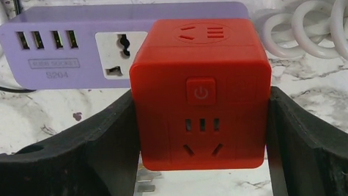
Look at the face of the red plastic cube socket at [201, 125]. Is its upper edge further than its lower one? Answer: no
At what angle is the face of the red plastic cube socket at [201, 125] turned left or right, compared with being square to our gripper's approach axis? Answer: 4 deg right
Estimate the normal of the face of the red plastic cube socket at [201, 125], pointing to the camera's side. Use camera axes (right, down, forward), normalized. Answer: [-0.09, 0.52, -0.85]
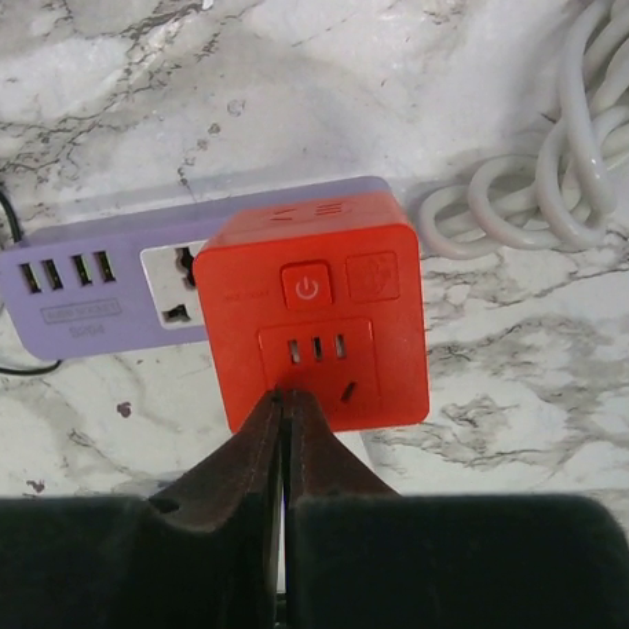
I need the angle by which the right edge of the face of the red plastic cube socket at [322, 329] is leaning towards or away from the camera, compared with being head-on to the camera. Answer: 2 deg towards the camera
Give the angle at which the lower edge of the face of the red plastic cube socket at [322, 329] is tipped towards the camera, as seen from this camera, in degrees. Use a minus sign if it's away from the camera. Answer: -21
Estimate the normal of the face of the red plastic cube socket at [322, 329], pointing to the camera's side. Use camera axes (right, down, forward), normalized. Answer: [-0.05, 0.32, -0.94]
